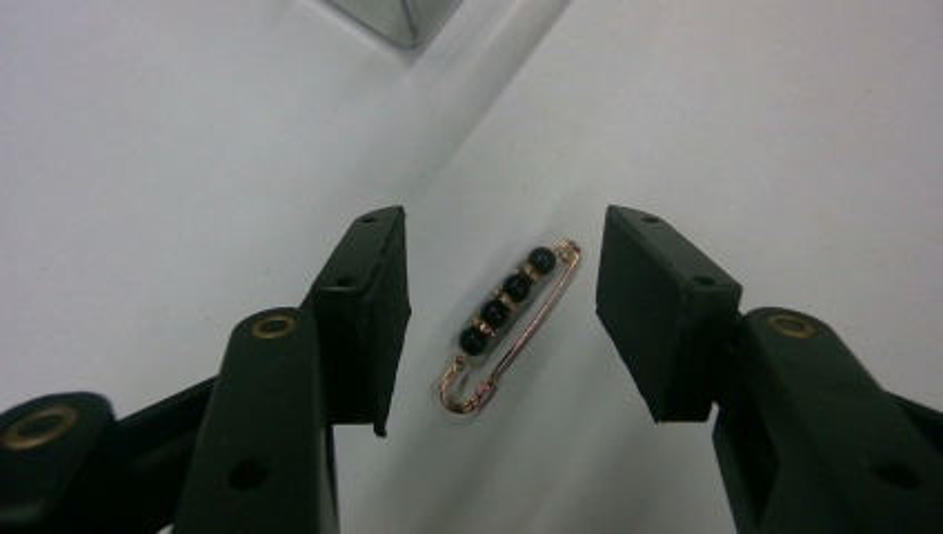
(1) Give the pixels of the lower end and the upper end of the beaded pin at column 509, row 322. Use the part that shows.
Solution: column 449, row 408 and column 568, row 237
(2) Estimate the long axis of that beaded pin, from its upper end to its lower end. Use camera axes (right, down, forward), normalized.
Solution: (-0.58, 0.82, -0.04)
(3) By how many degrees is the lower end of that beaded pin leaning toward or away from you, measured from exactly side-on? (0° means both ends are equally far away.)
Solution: 0°
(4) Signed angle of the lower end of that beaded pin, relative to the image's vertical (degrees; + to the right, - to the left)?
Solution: -35
